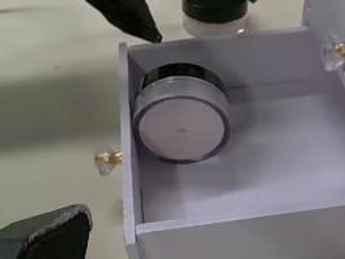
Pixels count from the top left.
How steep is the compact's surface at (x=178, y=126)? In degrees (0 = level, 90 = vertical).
87 deg

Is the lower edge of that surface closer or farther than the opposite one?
farther

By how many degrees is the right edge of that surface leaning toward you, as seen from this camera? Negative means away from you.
-1

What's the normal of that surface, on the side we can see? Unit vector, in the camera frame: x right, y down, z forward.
(0.00, 0.72, -0.70)

